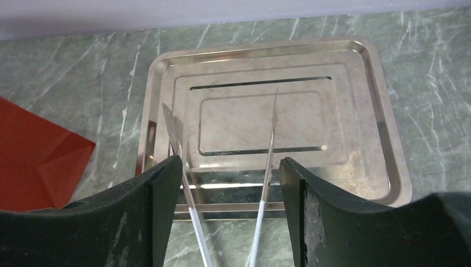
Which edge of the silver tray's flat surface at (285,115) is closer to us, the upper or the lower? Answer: The lower edge.
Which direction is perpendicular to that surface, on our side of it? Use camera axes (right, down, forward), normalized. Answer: x=-0.14, y=-0.33, z=-0.93
